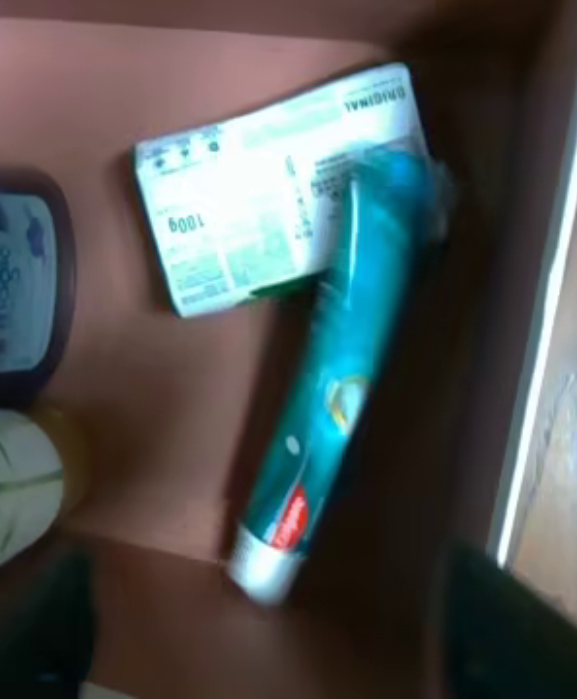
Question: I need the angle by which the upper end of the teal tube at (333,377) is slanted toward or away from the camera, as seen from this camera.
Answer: toward by 13 degrees

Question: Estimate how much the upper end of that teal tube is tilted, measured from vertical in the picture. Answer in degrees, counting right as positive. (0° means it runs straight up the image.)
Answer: 19

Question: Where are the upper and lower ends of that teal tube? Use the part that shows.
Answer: (410,154) and (256,600)

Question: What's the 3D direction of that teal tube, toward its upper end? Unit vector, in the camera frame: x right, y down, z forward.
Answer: x=0.30, y=-0.93, z=-0.19

